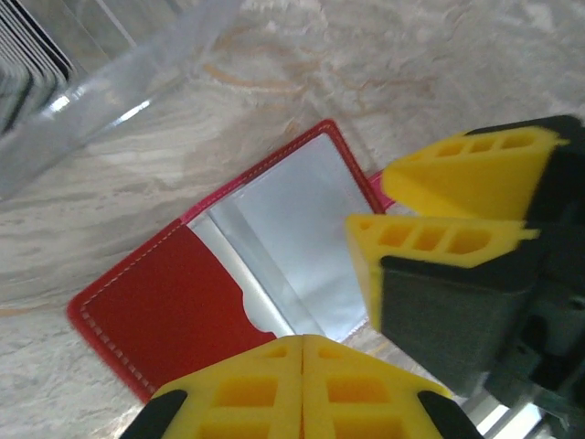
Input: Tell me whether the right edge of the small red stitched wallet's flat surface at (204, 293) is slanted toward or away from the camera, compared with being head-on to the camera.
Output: Away.
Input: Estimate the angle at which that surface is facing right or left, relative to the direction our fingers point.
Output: Right by 29°.
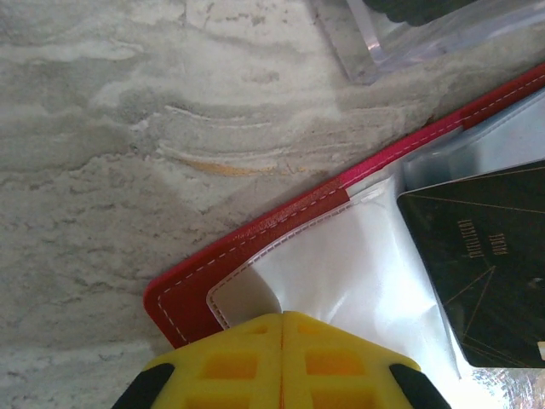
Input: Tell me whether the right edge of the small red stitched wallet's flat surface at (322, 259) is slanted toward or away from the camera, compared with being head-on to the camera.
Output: Away.
